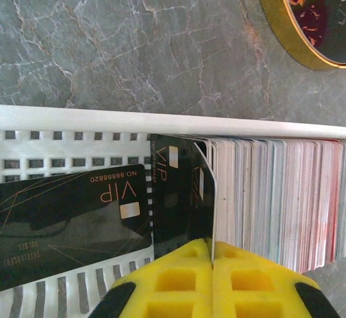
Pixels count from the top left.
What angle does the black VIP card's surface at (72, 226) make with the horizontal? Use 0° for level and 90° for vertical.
1 deg.
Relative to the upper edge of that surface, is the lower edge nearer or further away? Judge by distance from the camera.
Further away.
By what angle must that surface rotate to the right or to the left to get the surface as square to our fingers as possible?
Turn it to the left by 31 deg.
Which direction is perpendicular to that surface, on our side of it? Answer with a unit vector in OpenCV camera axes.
(0.36, 0.16, -0.92)
